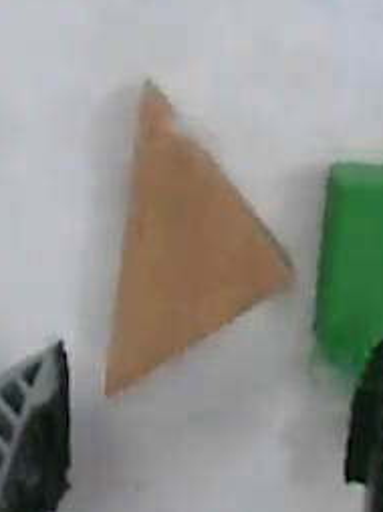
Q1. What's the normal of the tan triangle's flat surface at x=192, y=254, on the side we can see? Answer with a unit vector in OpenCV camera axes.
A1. [-0.07, 0.39, -0.92]

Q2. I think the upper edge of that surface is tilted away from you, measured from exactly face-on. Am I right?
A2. no

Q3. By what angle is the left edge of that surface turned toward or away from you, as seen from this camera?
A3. 4 deg away from me

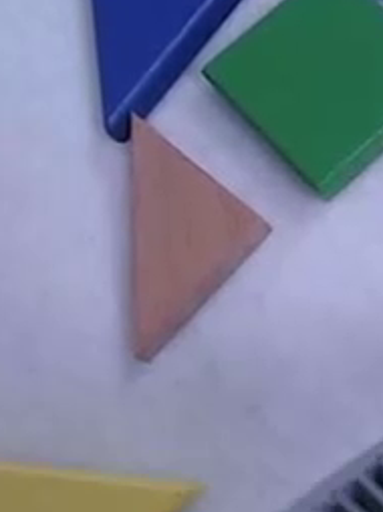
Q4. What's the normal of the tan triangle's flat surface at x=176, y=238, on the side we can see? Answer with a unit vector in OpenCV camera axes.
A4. [-0.37, -0.23, -0.90]

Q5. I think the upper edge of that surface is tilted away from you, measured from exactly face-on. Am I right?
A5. yes

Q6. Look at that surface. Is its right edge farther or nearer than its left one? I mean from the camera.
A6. nearer

